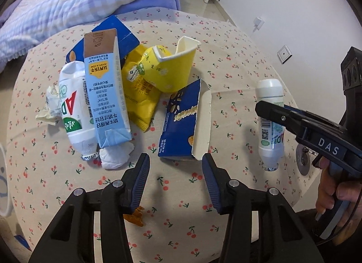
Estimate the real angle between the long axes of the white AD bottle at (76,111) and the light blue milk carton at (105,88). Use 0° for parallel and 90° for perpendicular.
6°
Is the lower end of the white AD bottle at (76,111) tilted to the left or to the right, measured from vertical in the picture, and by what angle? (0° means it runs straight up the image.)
Right by 11°
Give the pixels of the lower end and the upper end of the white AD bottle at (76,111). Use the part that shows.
(90,161) and (71,61)
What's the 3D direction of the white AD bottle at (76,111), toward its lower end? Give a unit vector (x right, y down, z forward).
[0.20, 0.96, 0.21]
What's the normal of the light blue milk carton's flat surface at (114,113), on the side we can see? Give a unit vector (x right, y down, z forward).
[0.56, 0.19, -0.81]
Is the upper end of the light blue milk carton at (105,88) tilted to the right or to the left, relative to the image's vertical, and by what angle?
Left by 7°
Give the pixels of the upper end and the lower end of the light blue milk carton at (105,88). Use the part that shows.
(101,29) and (116,146)
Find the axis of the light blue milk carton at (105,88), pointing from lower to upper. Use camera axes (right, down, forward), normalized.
[-0.12, -0.95, -0.29]
